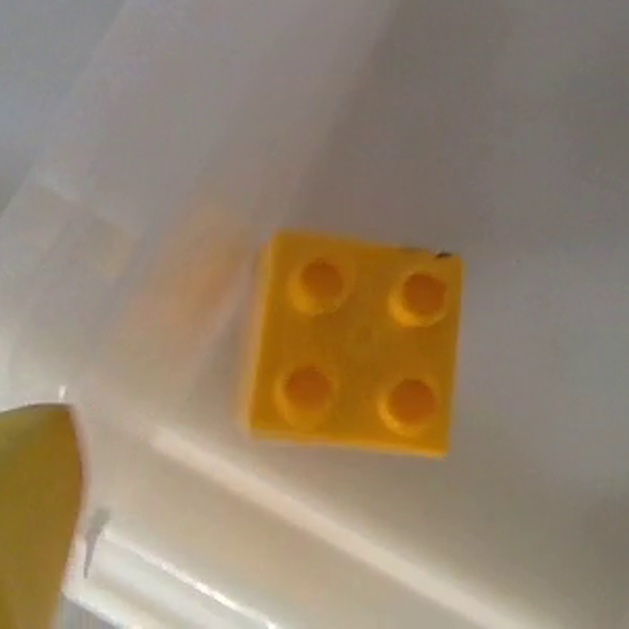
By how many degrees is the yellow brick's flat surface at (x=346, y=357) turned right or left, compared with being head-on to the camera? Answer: 3° right
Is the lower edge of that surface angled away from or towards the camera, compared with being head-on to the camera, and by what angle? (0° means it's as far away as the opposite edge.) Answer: 1° towards the camera
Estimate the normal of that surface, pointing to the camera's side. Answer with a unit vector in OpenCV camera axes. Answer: [0.02, -0.07, -1.00]
